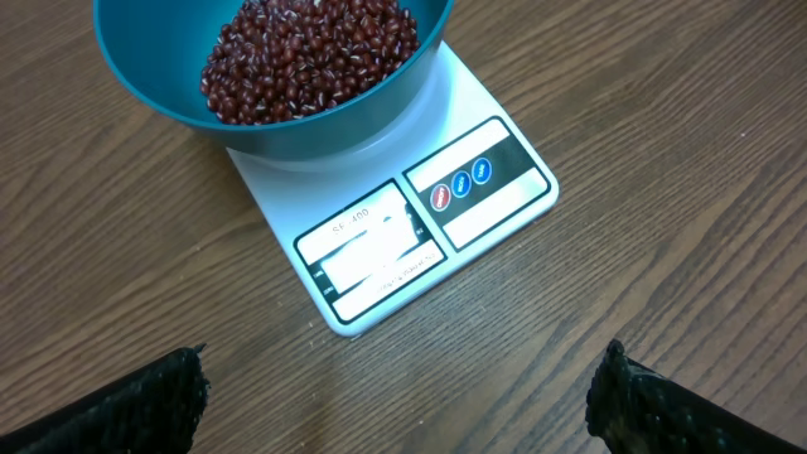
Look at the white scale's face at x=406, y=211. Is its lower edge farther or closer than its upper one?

closer

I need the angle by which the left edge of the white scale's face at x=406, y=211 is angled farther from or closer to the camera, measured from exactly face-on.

farther by 1°

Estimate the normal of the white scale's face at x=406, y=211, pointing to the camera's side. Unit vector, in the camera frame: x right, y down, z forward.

[-0.02, -0.24, -0.97]

